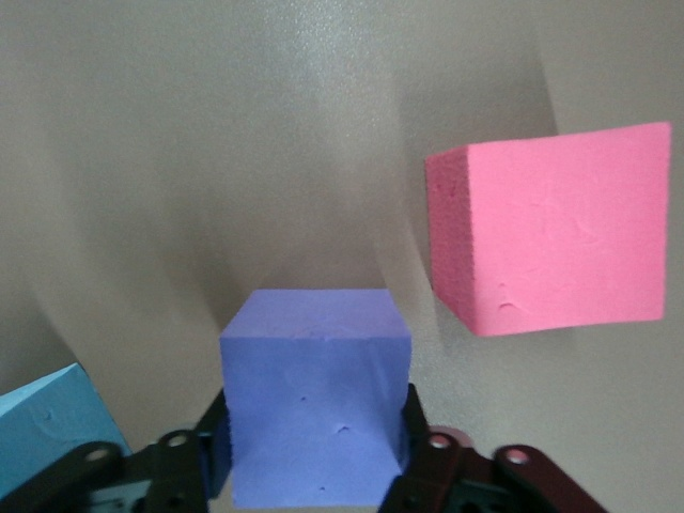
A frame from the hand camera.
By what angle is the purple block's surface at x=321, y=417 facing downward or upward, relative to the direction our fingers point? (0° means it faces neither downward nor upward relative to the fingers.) downward by 5°
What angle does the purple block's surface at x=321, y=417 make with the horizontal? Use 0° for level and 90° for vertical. 2°
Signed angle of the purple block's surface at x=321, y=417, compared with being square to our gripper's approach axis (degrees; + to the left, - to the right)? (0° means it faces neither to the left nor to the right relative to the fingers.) -3
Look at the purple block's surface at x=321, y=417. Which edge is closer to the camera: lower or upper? the upper edge
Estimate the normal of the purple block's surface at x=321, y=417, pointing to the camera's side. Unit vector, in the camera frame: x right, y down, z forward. (0.04, 0.17, -0.98)
